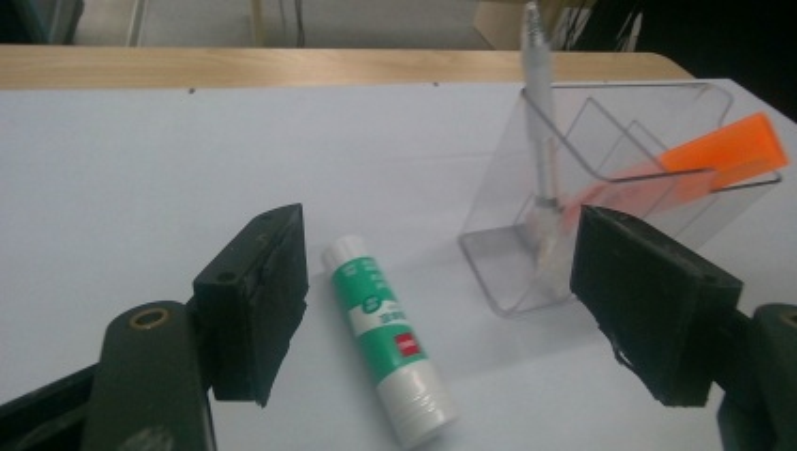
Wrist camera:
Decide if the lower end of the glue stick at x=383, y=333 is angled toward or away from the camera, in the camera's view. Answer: Toward.
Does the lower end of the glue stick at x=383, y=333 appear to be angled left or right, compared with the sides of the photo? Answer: Right.
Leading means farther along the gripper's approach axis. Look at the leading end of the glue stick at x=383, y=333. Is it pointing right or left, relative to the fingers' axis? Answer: Left.
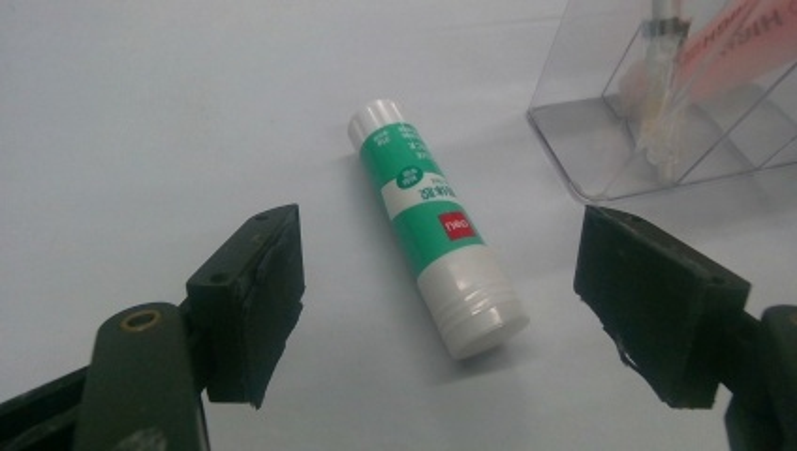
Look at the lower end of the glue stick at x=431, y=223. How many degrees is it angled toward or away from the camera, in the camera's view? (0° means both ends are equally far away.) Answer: Toward by 29°.
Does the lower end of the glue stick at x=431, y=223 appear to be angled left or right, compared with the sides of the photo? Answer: Right.
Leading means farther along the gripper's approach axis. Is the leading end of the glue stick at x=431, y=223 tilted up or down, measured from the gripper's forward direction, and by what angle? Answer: Up by 42°.
